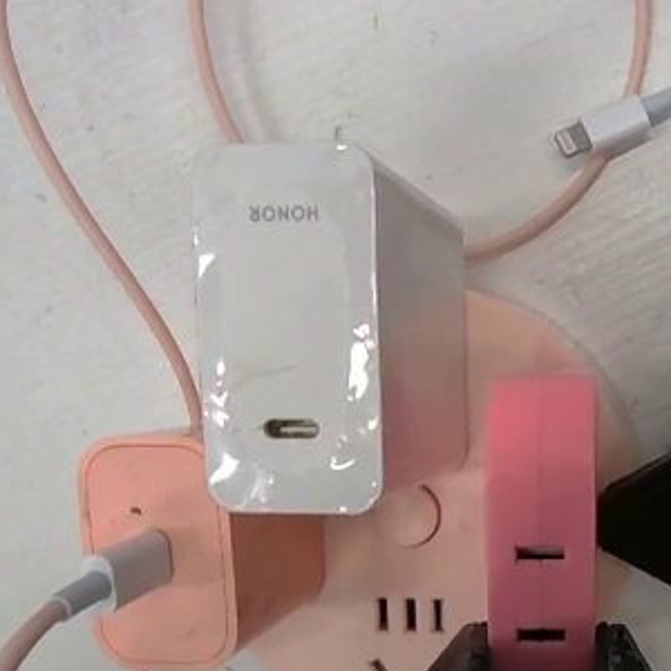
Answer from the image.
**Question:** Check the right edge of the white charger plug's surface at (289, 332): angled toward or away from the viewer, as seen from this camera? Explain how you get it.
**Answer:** Normal (right, down, forward): (-0.36, -0.02, -0.93)
Result: toward

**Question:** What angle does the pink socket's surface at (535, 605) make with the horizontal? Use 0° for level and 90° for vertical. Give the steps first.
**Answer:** Normal (right, down, forward): (-0.25, -0.02, -0.97)
Up: (-0.36, -0.02, -0.93)
Result: 6 deg

